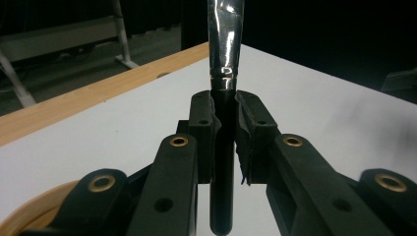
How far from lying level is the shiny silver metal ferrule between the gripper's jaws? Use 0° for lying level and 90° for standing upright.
62°
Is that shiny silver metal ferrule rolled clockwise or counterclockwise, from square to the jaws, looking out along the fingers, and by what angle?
Clockwise by 3°
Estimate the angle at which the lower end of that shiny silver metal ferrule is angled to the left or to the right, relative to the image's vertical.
To the left by 3°
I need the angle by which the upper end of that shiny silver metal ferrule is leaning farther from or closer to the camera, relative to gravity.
Farther from the camera by 28°
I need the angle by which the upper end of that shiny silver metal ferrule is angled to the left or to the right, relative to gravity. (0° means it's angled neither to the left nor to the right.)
To the left by 4°
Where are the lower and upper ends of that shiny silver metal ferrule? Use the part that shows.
(222, 90) and (228, 0)
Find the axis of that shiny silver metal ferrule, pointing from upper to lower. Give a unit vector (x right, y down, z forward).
(-0.05, 0.98, 0.20)
